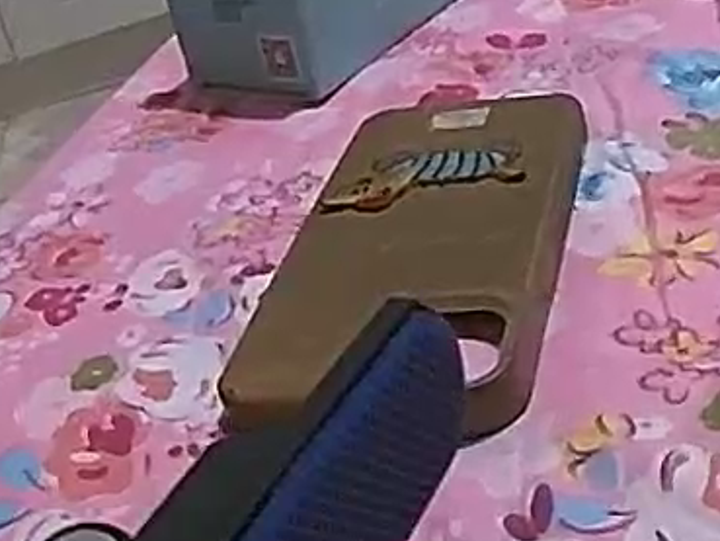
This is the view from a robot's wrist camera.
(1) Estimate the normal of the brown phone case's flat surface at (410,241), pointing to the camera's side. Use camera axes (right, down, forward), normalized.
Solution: (-0.25, -0.83, -0.50)
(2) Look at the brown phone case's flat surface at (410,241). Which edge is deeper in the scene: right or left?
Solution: Left.
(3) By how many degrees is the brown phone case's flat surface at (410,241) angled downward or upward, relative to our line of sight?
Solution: 60 degrees up.
